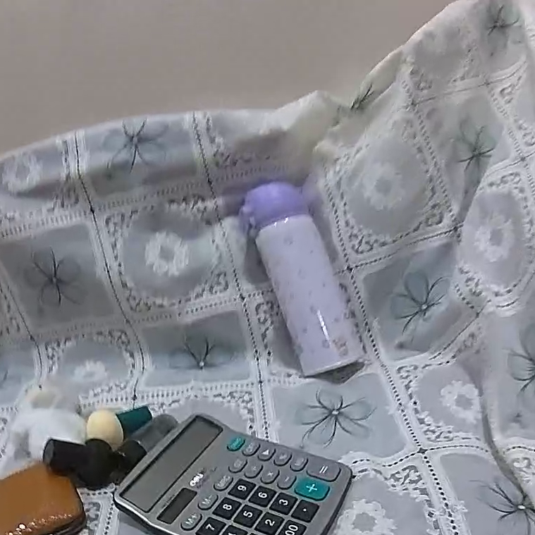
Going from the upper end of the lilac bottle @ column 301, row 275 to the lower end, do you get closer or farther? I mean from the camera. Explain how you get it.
Ends: lower column 334, row 369; upper column 264, row 184
Axis, upper to lower (right, down, forward): x=0.33, y=0.92, z=-0.18
Result: Closer
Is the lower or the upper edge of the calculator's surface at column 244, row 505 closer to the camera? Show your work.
Normal (right, down, forward): x=-0.07, y=-0.93, z=-0.36
Result: The lower edge
